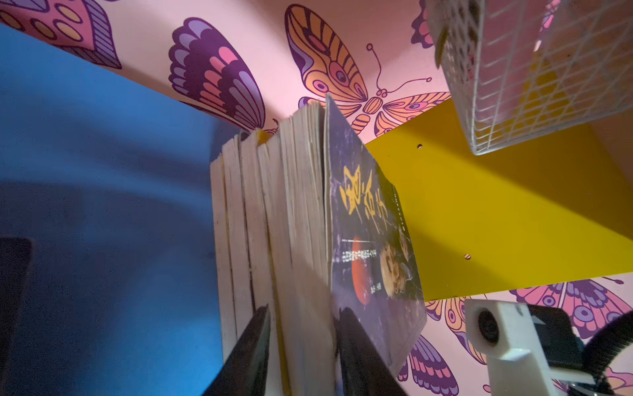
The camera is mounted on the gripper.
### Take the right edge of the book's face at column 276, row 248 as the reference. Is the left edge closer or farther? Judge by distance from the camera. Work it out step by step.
Normal (right, down, forward): [-0.61, -0.12, -0.79]
Result: farther

